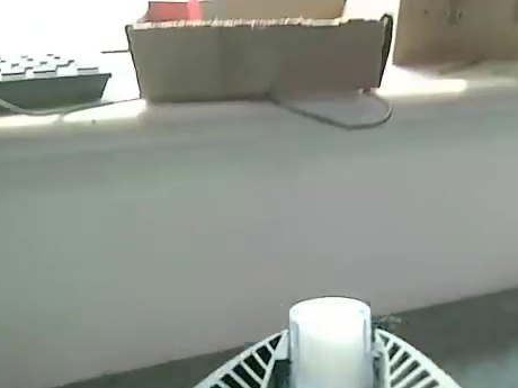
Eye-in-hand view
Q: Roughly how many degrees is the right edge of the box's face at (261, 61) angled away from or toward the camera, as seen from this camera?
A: 4° toward.
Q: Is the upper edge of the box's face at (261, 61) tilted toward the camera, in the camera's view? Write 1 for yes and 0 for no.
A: 1
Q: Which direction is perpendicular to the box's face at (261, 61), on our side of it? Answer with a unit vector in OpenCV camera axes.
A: x=-0.06, y=0.53, z=-0.85
